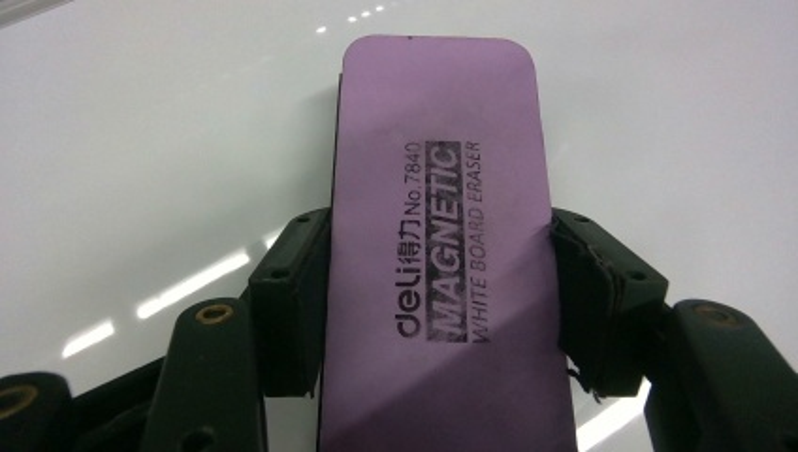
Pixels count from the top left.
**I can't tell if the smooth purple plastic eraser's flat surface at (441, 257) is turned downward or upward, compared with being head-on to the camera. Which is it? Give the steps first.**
Normal (right, down, forward): [0.03, -0.29, -0.96]
Result: Up

